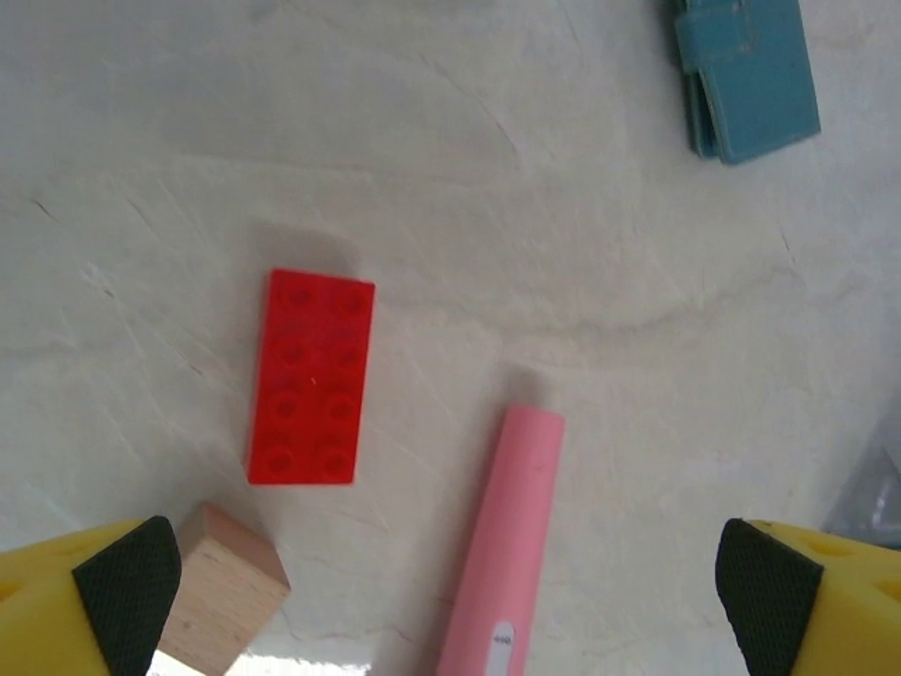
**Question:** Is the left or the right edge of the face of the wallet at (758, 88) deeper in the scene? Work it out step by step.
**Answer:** Normal (right, down, forward): (0.43, 0.04, -0.90)
Result: right

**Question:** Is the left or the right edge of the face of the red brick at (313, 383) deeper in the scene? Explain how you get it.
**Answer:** Normal (right, down, forward): (0.44, 0.06, -0.90)
Result: right

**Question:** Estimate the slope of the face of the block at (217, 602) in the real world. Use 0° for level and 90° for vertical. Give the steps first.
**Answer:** Normal (right, down, forward): (0.43, 0.03, -0.90)
Up: (0.42, 0.04, -0.91)
Result: 1 degree

